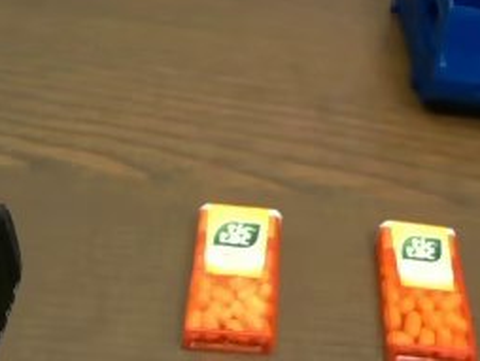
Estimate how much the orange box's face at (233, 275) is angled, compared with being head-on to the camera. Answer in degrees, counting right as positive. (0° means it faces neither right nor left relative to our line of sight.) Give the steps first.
Normal (right, down, forward): (0.05, -0.62, -0.78)
Result: 2
